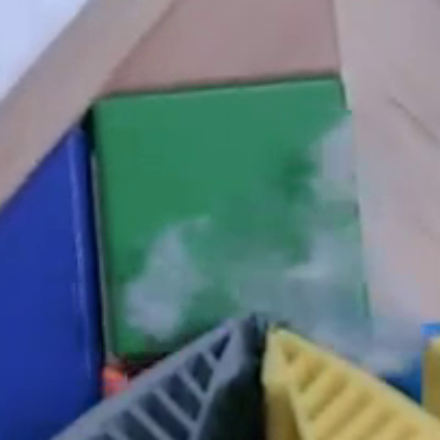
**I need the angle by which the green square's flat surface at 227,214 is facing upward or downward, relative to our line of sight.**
up by 1 deg

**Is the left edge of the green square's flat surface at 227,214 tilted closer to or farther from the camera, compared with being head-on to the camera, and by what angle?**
0 deg

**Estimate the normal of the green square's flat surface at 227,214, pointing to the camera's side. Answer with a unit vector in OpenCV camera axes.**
x=-0.01, y=-0.02, z=-1.00

